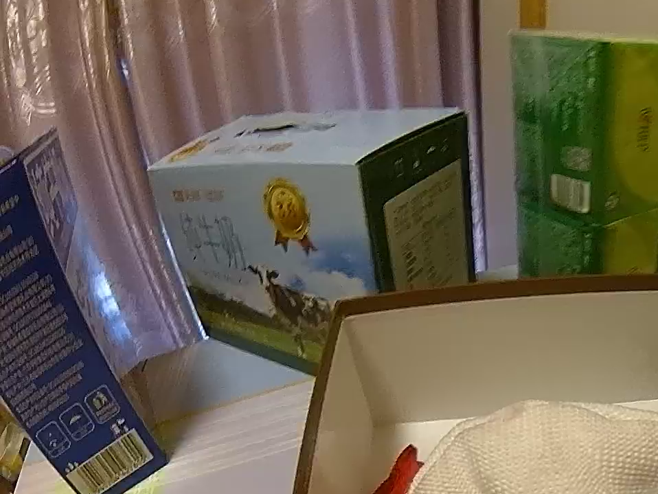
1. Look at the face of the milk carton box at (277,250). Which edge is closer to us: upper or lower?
upper
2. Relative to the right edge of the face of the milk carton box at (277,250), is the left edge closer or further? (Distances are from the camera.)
further
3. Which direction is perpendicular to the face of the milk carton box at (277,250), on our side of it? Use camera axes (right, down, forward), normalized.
[-0.65, 0.45, -0.62]
